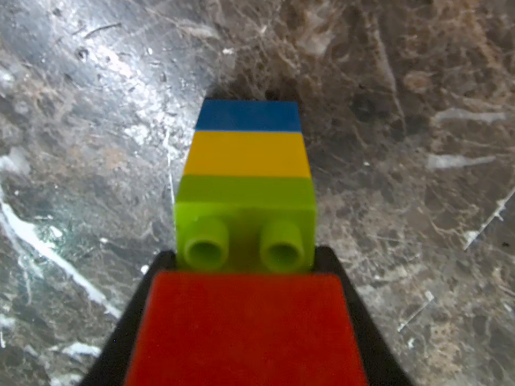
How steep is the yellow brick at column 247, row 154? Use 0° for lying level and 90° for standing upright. 1°
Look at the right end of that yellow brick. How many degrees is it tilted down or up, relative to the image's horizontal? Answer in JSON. {"direction": "down", "degrees": 2}
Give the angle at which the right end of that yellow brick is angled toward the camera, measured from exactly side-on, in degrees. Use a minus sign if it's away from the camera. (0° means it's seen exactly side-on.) 0
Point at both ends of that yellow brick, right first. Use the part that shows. column 309, row 156 and column 185, row 152
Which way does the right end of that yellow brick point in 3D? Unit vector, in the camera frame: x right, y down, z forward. [1.00, 0.03, 0.03]
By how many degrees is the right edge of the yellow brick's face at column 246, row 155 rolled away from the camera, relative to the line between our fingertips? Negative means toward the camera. 1
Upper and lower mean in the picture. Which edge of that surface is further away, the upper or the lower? upper
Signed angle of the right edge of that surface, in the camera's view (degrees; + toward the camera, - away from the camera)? -2
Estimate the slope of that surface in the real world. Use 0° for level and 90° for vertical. 87°
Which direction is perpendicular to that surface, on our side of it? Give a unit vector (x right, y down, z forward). [0.04, -0.74, -0.67]
